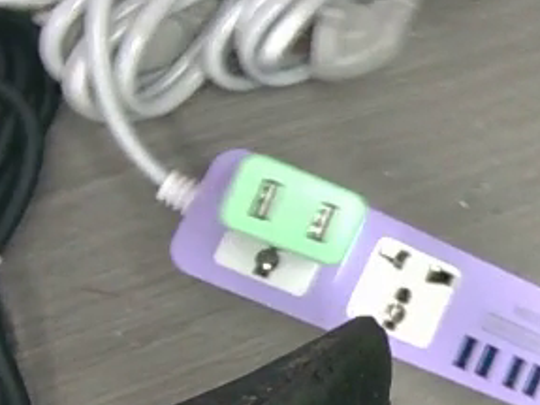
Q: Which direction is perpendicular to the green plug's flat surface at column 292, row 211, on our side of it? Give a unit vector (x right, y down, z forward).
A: x=-0.01, y=-0.03, z=-1.00
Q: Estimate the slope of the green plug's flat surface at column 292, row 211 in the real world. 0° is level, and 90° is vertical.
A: 7 deg
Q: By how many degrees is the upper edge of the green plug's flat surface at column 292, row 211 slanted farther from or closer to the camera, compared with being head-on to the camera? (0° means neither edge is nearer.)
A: farther from the camera by 1 deg
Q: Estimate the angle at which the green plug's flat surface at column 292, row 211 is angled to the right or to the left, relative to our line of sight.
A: to the right by 1 deg
